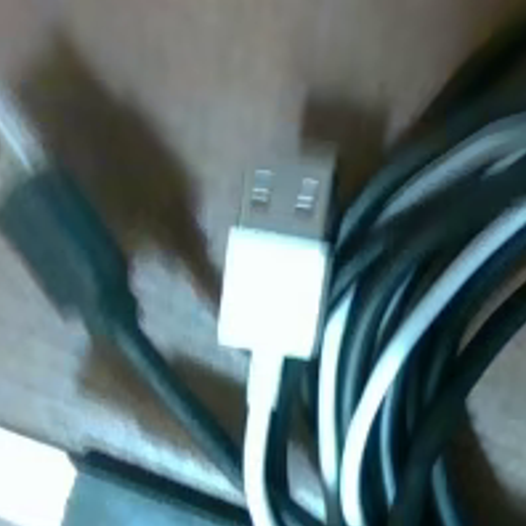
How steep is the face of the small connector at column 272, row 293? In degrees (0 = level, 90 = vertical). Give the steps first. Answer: Normal (right, down, forward): (-0.25, 0.03, -0.97)
Up: (-0.22, 0.17, -0.96)
Result: 8°.
